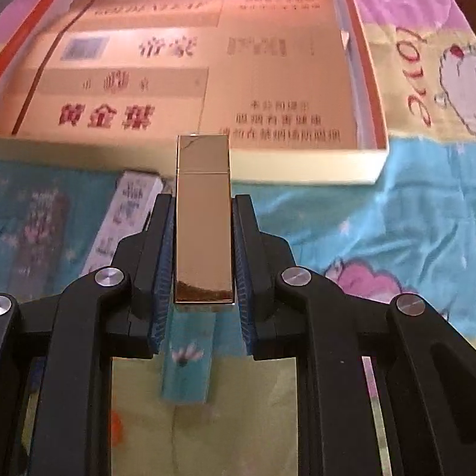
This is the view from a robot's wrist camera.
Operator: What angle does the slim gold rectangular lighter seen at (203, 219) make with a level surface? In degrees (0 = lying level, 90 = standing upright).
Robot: 1°
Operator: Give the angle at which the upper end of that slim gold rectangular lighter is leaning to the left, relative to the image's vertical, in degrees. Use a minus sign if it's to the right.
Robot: 2
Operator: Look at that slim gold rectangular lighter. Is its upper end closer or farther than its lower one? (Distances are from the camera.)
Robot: farther
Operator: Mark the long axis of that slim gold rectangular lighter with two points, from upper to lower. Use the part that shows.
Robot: (201, 134) and (206, 304)
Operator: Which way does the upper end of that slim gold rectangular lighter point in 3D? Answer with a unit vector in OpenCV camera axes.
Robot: x=-0.08, y=-0.92, z=0.39
